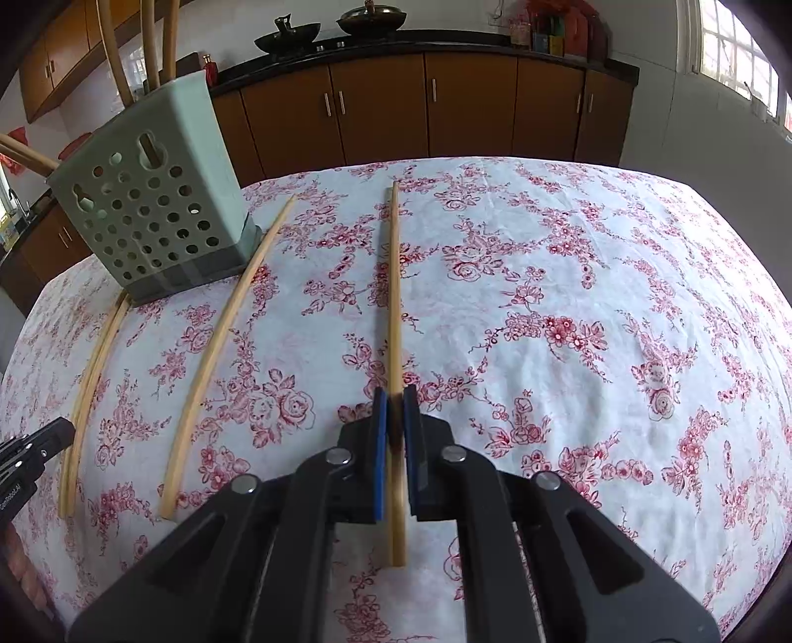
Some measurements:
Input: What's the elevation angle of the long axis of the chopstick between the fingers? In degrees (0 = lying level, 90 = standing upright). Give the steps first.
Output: Ends: upper (393, 180); lower (397, 566)
Axis, lower to upper (right, down, forward): (-0.01, -0.78, 0.62)
Up: (-0.07, -0.62, -0.78)
Result: 1 degree
